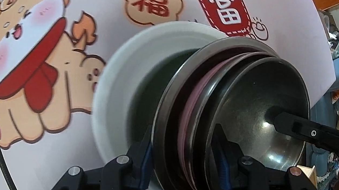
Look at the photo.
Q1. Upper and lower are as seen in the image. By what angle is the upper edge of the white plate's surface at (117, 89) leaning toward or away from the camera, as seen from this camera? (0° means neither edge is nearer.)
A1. 4 deg away

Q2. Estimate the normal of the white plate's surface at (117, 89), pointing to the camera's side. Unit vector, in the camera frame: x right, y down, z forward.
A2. x=0.28, y=-0.05, z=-0.96

